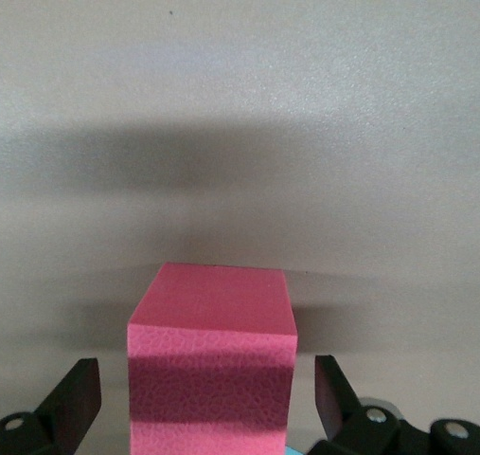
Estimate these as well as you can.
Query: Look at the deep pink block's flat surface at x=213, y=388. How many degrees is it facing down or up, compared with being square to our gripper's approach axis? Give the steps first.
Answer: Normal (right, down, forward): [-0.02, 0.23, -0.97]
Fingers: [-0.03, -0.11, 0.99]
Result: down by 7°
